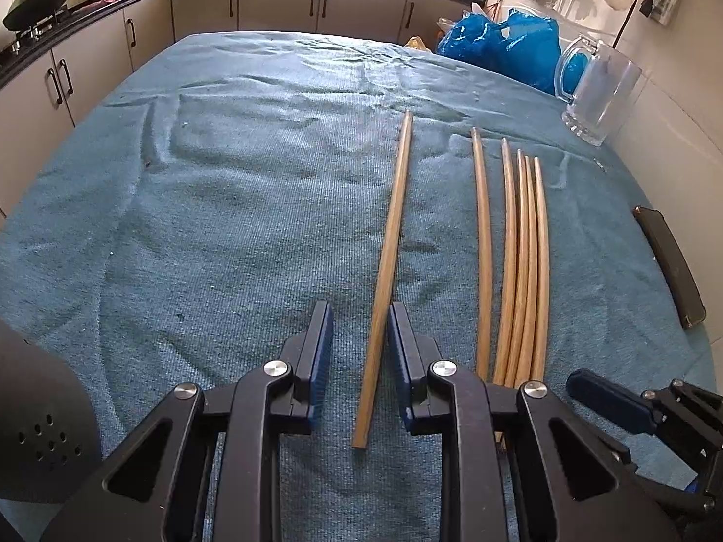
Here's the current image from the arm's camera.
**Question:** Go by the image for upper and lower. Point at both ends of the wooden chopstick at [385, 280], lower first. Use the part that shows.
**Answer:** [356, 447] and [408, 109]

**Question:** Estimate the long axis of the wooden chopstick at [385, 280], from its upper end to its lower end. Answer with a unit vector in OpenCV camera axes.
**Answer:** (-0.17, 0.84, -0.51)

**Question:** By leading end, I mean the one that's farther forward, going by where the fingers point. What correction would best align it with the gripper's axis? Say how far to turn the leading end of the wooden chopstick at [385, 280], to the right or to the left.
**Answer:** Turn it left by 13°.

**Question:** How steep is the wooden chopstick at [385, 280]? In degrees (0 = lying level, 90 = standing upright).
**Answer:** 0°.

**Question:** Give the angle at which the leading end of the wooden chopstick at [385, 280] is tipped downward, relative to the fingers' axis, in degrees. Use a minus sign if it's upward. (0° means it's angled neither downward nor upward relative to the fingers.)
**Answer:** -36

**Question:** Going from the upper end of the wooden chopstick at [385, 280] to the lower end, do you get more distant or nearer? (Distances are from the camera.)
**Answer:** Nearer.

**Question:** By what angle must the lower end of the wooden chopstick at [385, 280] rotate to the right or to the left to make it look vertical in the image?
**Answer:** Turn it right by 9°.

